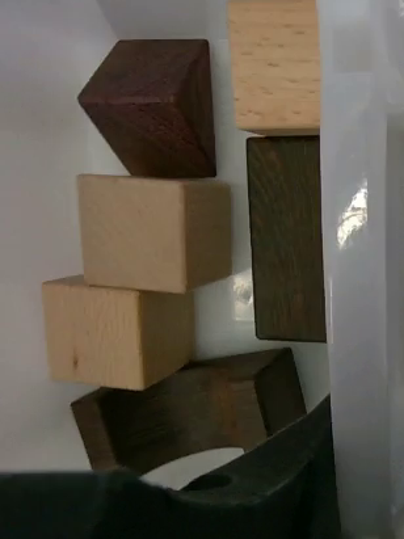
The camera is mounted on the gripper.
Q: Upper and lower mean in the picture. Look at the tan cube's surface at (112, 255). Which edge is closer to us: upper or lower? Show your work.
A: Normal (right, down, forward): x=-0.55, y=0.15, z=-0.82
Result: The upper edge
